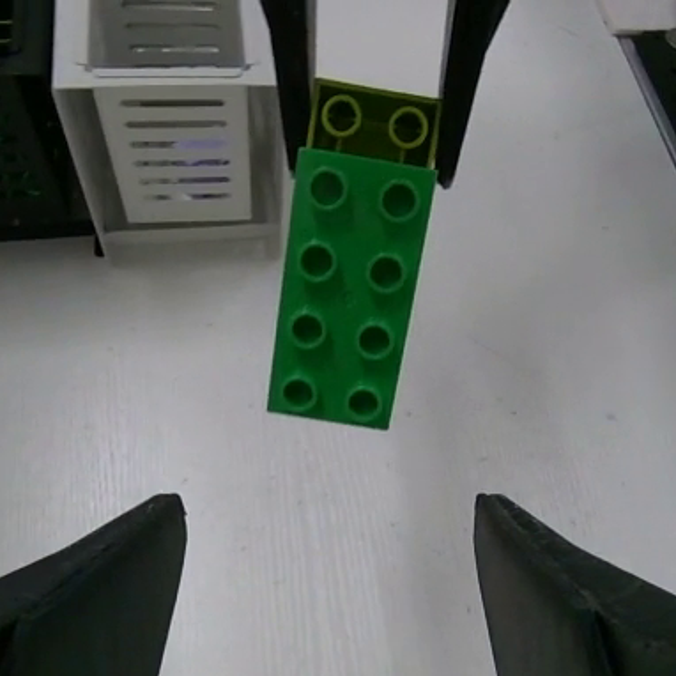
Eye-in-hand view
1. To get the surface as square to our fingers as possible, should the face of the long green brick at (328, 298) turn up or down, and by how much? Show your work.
Normal (right, down, forward): x=-0.04, y=0.20, z=-0.98
Fingers: x=0.01, y=-0.68, z=0.73
Result: Turn it down by 31 degrees
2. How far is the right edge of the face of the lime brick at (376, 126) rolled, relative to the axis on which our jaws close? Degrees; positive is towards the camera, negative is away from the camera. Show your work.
Normal (right, down, forward): x=-0.03, y=0.11, z=-0.99
Line between the fingertips: x=1.00, y=-0.01, z=-0.02
Result: 0
